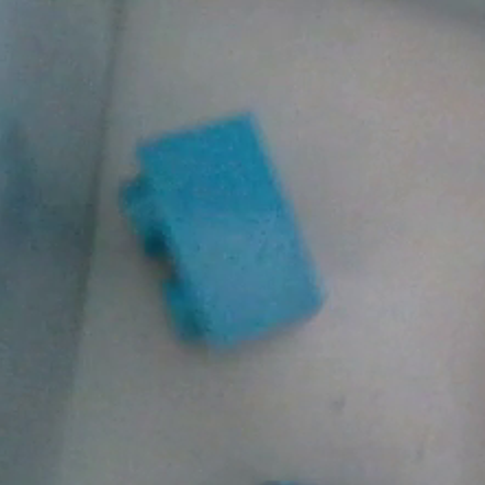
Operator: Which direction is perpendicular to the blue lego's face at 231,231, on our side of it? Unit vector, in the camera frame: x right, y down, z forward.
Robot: [-0.05, -0.24, -0.97]
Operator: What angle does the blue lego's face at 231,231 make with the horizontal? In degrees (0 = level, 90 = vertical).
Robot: 7 deg.
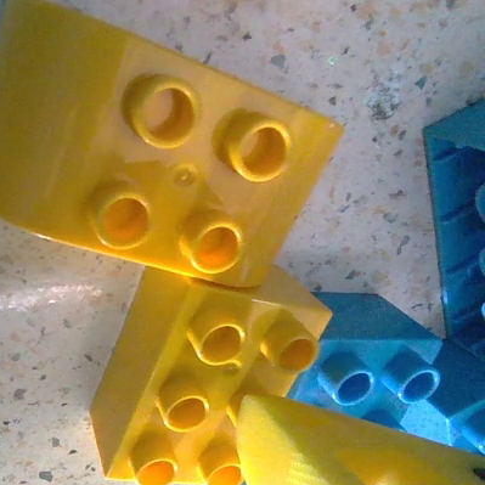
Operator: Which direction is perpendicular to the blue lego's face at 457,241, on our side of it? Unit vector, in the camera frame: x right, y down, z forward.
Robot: [0.17, 0.53, -0.83]
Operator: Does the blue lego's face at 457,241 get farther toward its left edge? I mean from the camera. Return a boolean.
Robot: False
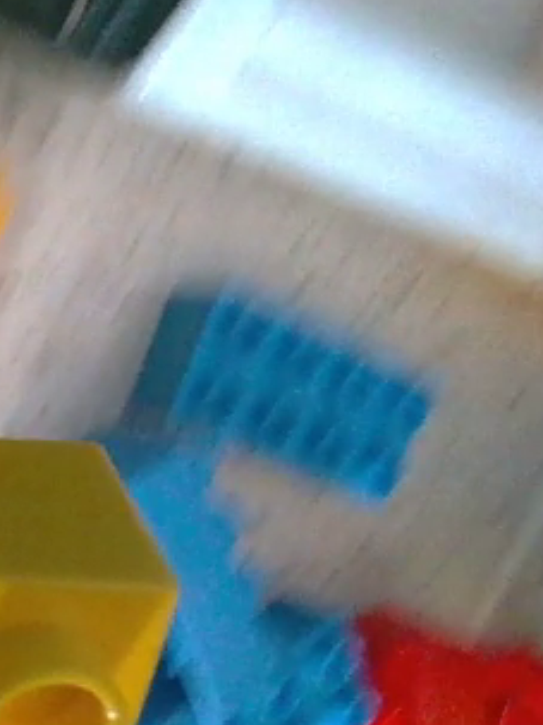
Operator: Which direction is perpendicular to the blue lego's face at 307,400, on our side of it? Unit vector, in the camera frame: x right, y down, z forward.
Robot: [0.60, 0.06, -0.80]
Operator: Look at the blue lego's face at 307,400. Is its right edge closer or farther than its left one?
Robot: Farther.
